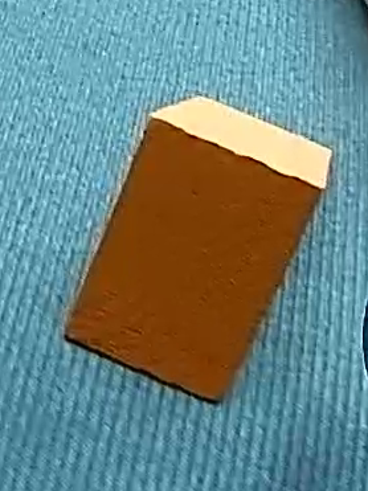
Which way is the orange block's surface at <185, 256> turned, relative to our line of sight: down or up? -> down
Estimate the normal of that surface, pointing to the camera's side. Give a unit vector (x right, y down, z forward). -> (-0.17, 0.25, -0.95)
